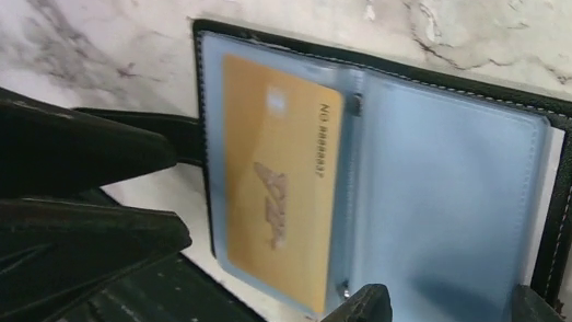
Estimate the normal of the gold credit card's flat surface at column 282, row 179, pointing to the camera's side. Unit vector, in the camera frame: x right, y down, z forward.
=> [-0.74, 0.19, -0.65]
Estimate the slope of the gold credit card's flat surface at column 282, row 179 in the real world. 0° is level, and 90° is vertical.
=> 1°.
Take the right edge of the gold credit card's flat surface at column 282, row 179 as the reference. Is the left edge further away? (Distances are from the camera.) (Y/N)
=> Y
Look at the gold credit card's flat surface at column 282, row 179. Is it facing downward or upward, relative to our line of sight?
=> Downward.
